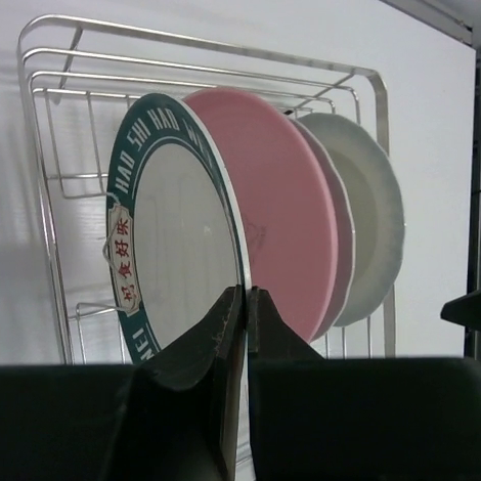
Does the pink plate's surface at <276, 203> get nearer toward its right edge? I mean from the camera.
yes

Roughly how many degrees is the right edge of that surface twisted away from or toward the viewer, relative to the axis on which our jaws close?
toward the viewer by 37°

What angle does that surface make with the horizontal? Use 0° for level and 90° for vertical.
74°

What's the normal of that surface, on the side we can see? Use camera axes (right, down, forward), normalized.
[-0.65, 0.08, -0.76]

